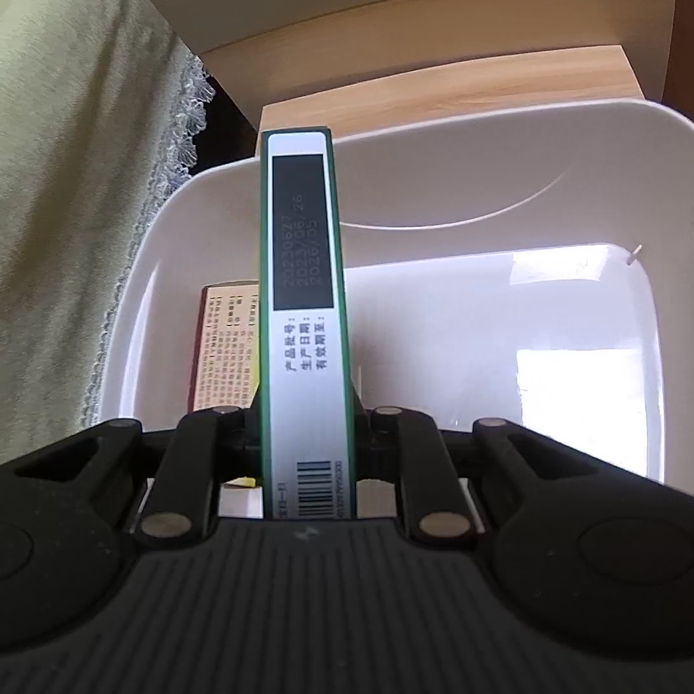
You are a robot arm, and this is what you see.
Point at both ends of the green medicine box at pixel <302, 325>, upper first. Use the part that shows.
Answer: <300, 128> and <304, 520>
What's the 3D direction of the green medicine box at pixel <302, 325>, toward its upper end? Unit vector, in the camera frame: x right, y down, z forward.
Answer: x=-0.04, y=-0.97, z=0.22
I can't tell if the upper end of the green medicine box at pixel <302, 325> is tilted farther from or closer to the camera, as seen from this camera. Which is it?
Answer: farther
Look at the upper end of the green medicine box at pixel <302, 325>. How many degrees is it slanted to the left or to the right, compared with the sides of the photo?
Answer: 1 degree left
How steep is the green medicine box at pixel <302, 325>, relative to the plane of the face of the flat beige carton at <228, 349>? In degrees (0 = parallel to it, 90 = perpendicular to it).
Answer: 1 degree
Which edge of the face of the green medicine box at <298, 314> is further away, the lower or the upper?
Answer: upper
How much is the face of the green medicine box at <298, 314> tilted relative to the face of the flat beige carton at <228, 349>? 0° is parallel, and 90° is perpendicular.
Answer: 25 degrees
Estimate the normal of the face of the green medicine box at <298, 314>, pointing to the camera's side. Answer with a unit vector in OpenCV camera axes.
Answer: x=0.11, y=-0.23, z=-0.97
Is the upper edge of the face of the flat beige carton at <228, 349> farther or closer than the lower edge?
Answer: farther
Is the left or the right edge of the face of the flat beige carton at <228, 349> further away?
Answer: left
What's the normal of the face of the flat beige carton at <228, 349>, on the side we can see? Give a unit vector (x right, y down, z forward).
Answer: x=-0.32, y=-0.22, z=-0.92
